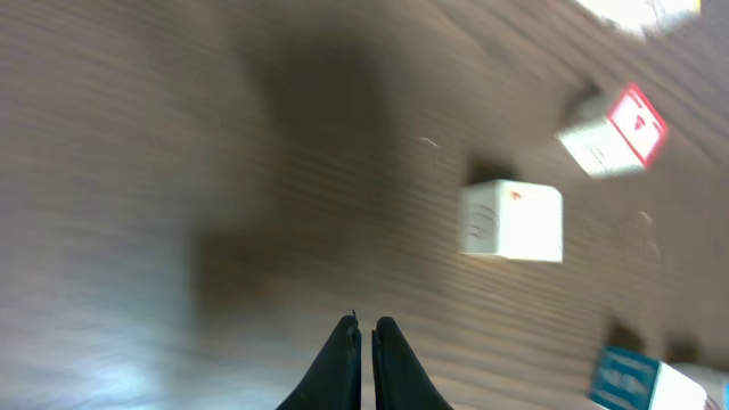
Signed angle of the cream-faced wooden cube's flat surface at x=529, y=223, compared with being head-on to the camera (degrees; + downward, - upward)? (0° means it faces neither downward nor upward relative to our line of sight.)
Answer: -5
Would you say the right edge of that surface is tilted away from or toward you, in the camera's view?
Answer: away
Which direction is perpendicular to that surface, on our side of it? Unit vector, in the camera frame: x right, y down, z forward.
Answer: x=0.31, y=-0.10, z=-0.95
